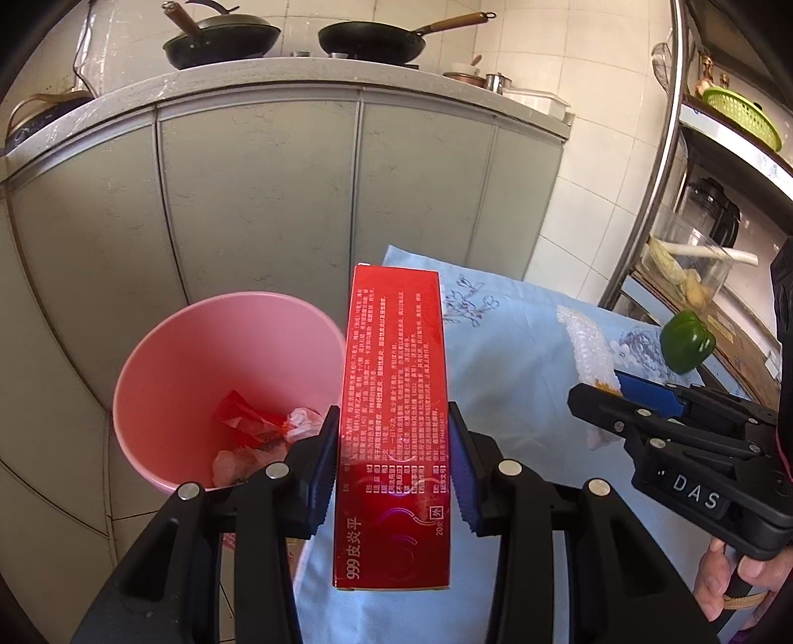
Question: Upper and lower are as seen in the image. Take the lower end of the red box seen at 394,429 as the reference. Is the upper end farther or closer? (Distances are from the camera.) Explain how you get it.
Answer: Ends: upper 398,264; lower 390,591
Axis, lower to upper (right, down, forward): [0.02, -0.85, 0.52]
Result: Farther

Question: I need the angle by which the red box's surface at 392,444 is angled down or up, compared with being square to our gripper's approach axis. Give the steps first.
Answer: Normal (right, down, forward): [0.11, -0.52, -0.85]
Fingers: [-0.02, -0.22, 0.98]
Result: 44 degrees up

